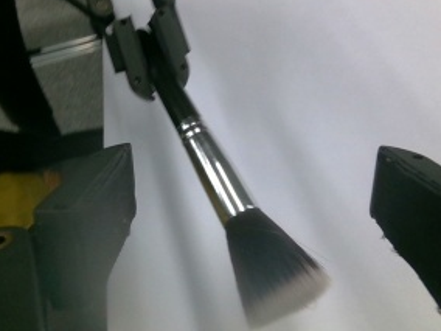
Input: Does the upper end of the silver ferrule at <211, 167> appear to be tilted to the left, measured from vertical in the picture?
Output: Yes
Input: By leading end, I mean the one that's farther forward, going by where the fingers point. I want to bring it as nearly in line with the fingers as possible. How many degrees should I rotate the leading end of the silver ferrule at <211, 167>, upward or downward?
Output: Turn it down by 29°
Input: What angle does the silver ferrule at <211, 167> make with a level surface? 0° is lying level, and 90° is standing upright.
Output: 8°
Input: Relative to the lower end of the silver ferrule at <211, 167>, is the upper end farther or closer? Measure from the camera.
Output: Farther
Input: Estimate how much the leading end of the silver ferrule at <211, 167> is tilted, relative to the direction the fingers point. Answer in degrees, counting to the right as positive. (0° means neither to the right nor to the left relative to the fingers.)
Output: -28
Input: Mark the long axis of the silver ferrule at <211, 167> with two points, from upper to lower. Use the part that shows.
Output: <184, 120> and <239, 215>
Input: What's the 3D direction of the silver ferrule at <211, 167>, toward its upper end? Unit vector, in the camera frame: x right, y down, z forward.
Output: x=-0.42, y=-0.70, z=0.58
